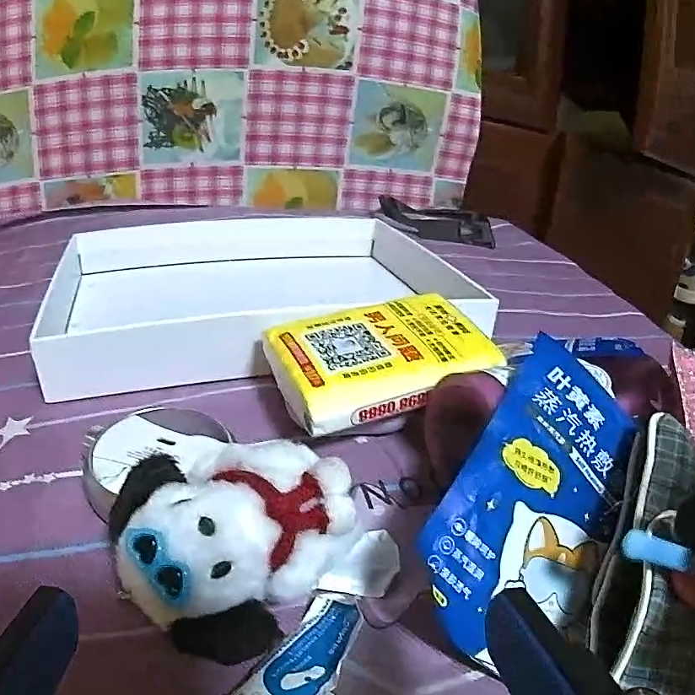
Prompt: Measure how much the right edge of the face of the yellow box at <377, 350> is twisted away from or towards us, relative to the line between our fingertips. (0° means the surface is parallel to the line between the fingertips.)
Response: Towards by 4 deg

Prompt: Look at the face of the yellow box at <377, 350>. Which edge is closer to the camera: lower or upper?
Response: Lower

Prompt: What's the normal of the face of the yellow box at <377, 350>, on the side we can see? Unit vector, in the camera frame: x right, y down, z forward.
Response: [0.02, -0.81, -0.59]

